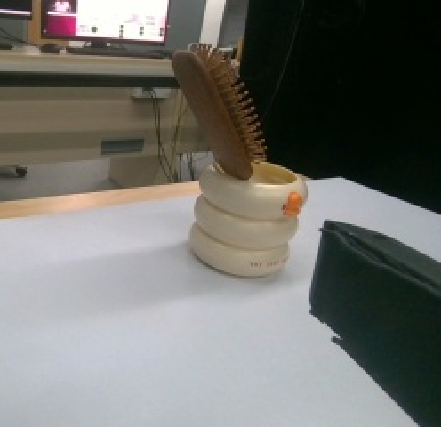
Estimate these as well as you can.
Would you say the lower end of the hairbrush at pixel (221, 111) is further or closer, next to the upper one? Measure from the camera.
Further.
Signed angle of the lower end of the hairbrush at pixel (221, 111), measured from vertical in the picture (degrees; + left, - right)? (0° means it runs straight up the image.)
-23
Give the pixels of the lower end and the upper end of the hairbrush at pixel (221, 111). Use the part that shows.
(248, 178) and (192, 43)
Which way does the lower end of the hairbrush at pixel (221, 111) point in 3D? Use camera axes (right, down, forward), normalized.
[0.35, 0.80, 0.49]
